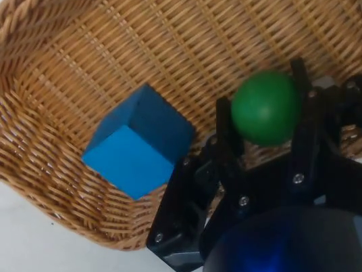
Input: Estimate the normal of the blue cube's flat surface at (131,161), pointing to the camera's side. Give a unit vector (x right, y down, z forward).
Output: x=-0.21, y=0.58, z=-0.79
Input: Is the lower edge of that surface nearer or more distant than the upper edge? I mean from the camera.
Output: More distant
